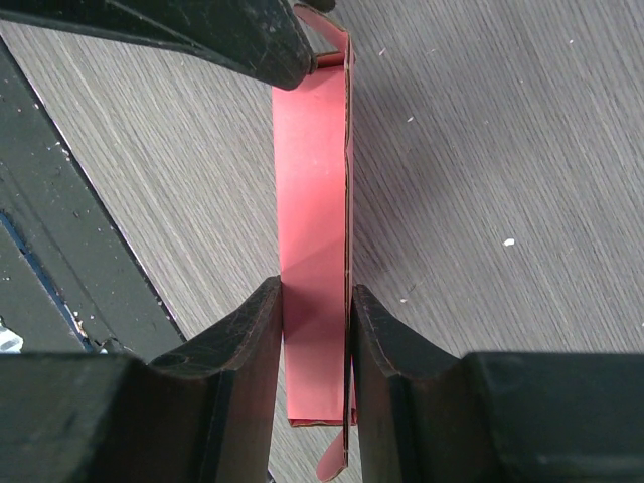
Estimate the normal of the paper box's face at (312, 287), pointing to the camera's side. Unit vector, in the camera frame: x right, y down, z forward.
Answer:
x=-0.15, y=0.21, z=-0.97
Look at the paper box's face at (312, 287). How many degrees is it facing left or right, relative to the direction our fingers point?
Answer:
left by 10 deg
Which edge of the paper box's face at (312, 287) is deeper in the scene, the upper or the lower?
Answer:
the lower edge
